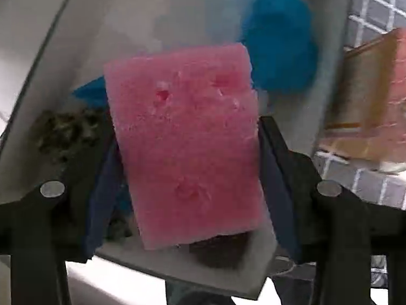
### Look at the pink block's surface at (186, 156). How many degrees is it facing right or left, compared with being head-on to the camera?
8° right

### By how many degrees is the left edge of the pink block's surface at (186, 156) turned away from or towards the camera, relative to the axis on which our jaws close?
7° towards

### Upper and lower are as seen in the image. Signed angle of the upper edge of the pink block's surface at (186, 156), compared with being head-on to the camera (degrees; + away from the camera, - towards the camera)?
-22

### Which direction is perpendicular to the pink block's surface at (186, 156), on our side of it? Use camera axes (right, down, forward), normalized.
x=0.17, y=0.36, z=-0.92

